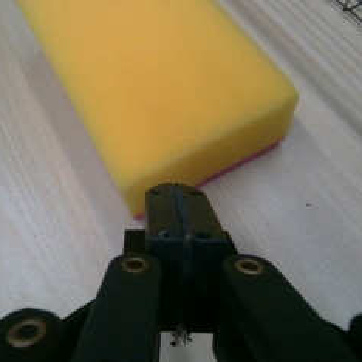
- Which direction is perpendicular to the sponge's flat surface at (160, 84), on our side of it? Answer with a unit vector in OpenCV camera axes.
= (-0.03, -0.37, -0.93)
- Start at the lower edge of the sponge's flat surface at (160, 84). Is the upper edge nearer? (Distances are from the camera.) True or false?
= False.
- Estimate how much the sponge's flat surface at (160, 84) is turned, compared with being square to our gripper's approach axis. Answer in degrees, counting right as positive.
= -11
